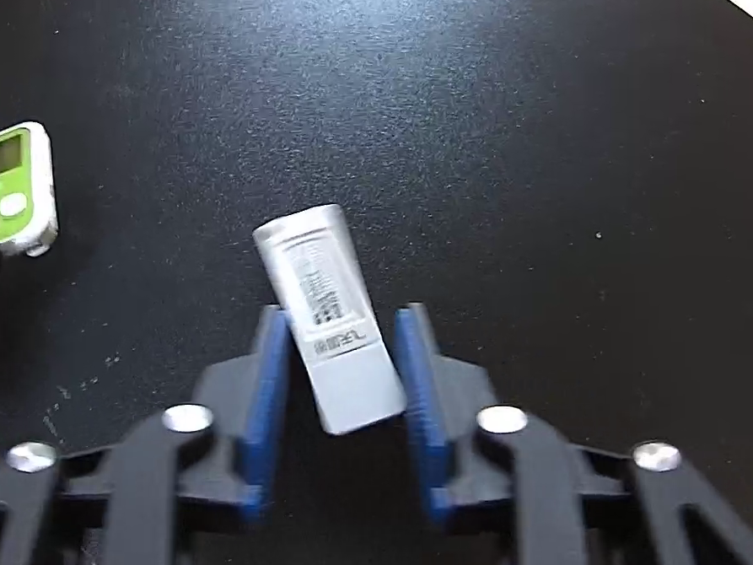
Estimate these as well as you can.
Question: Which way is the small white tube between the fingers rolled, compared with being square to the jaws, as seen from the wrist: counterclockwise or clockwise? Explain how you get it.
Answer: Ends: upper <291, 213>; lower <372, 425>
Axis, lower to upper (right, down, forward): [-0.37, -0.87, 0.32]
Fingers: [-0.07, -0.41, 0.91]
Result: counterclockwise

